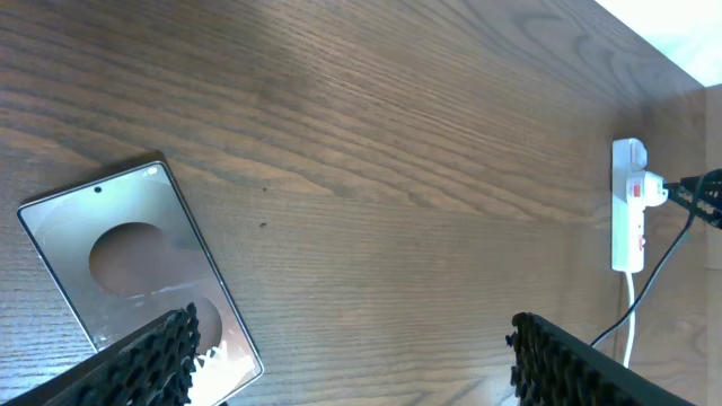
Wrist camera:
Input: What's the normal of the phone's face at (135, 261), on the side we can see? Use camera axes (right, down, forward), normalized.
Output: (0.52, -0.03, -0.85)
